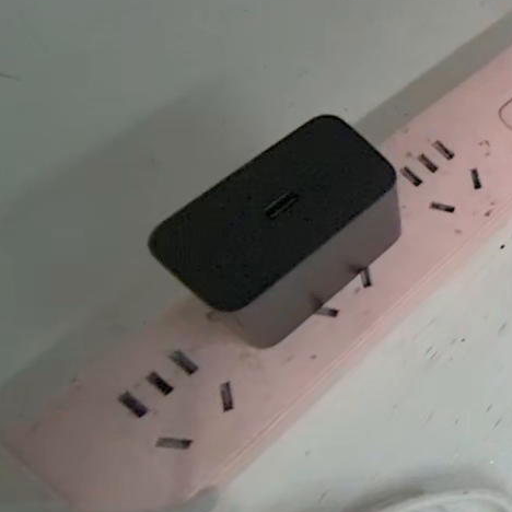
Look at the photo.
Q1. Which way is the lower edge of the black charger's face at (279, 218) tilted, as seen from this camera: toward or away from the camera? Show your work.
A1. Normal (right, down, forward): x=-0.16, y=-0.26, z=-0.95
Result: Toward.

